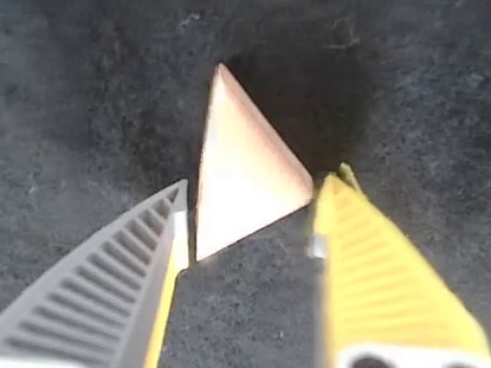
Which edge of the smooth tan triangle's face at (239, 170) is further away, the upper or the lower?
lower
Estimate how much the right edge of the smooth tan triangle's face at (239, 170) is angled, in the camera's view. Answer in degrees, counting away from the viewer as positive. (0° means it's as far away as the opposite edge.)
-6
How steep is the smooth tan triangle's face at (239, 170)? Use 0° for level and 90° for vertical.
7 degrees
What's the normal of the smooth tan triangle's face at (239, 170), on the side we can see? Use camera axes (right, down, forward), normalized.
x=-0.09, y=0.45, z=-0.89
